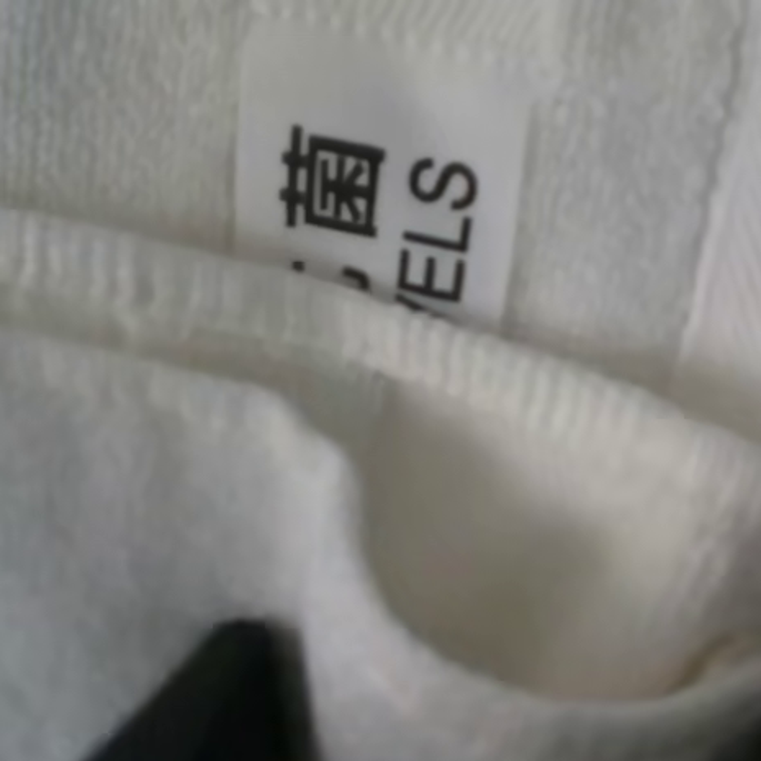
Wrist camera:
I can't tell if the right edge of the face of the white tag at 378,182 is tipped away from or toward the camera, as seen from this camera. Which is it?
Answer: Toward.
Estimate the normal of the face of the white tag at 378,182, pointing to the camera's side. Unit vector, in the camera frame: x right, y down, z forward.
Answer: x=-0.18, y=0.30, z=-0.94
